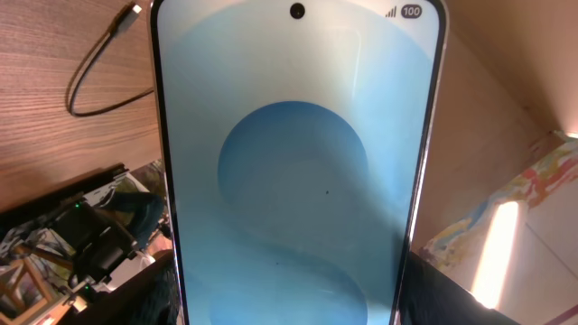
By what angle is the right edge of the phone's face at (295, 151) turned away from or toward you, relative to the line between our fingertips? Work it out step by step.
Normal (right, down, forward): x=-0.01, y=0.29, z=-0.96
Line between the fingertips: x=1.00, y=0.01, z=0.00
Result: 0°
